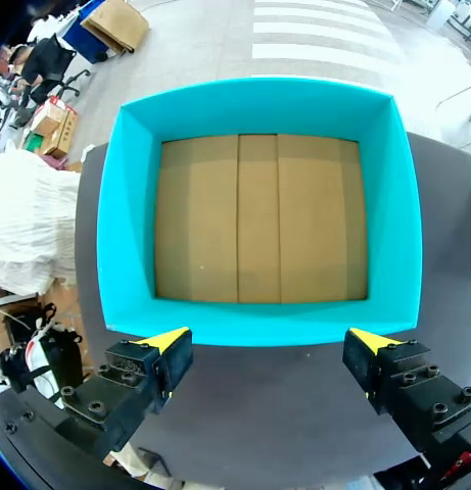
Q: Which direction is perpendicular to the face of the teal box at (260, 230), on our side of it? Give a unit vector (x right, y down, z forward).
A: x=-0.15, y=-0.01, z=-0.99
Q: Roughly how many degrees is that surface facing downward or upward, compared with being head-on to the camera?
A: 5 deg up
